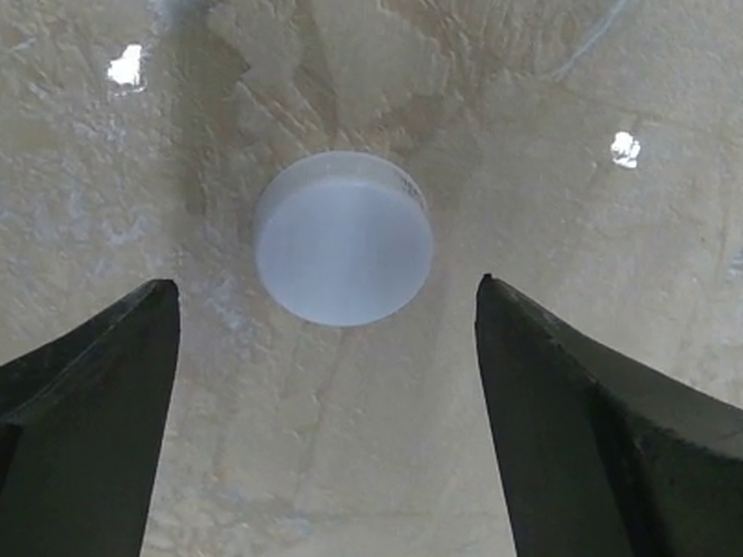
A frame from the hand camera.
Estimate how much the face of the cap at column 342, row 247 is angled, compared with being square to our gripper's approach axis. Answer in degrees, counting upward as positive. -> 20
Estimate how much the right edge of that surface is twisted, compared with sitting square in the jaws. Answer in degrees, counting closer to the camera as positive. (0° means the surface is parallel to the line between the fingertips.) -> 1
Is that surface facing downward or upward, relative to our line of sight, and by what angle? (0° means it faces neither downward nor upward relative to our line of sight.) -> down by 33 deg
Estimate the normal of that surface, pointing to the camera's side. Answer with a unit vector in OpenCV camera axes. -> [0.02, 0.58, -0.81]
